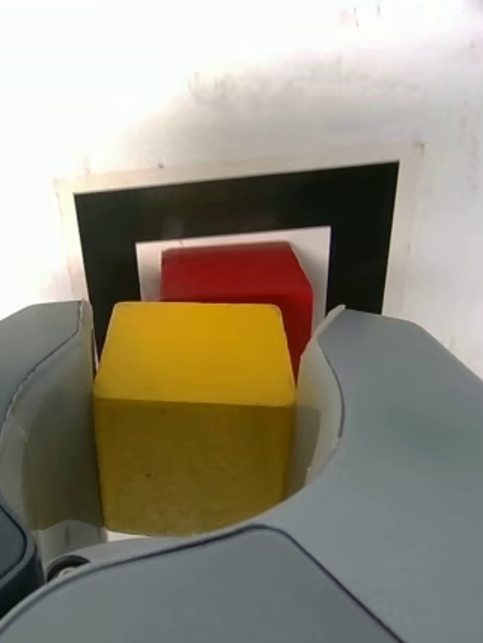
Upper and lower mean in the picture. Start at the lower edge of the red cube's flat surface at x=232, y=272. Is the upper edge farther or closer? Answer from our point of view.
farther
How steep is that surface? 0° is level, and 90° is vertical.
89°
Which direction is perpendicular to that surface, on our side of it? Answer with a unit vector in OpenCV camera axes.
(0.01, -0.91, -0.42)
